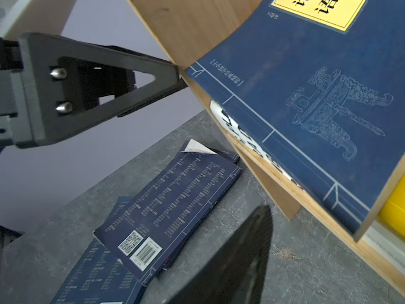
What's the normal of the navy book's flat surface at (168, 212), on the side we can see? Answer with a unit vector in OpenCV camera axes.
(-0.38, -0.56, -0.74)
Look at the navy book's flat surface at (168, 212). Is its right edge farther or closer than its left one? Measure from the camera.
closer
